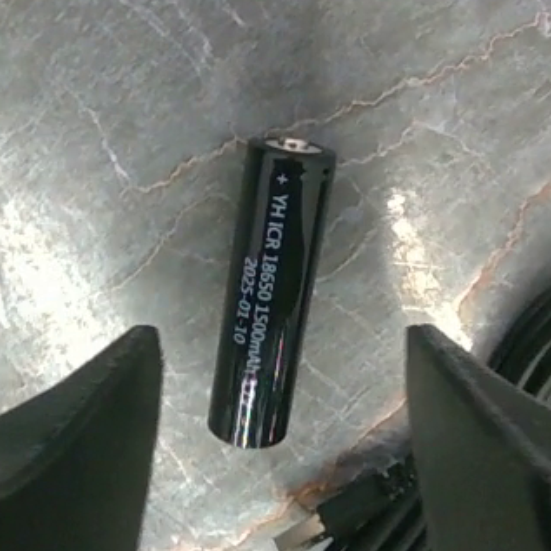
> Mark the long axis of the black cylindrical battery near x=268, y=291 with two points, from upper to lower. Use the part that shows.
x=296, y=139 and x=240, y=447
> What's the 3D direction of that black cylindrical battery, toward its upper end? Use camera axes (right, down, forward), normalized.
[0.17, -0.91, -0.38]
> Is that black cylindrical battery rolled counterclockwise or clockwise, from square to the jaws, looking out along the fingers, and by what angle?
Clockwise by 12 degrees
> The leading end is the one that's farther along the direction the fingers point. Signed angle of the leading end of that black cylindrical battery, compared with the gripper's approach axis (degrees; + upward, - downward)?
60
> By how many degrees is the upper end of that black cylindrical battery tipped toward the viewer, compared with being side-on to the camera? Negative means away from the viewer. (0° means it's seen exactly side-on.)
24
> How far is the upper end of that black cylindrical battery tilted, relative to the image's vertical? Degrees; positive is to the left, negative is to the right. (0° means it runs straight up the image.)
-10
